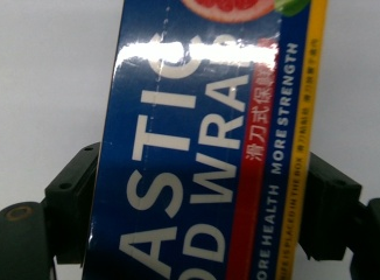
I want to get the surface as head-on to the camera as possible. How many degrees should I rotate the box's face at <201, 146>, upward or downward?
turn it down by 1 deg
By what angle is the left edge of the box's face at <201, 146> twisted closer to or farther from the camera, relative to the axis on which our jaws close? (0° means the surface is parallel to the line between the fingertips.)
farther by 8 deg
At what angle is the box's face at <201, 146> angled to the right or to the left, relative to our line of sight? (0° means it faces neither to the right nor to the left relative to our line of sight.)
0 deg
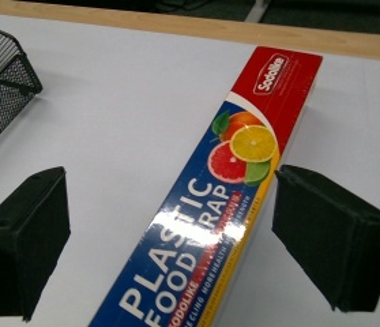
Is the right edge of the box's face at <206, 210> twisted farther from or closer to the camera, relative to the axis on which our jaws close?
closer
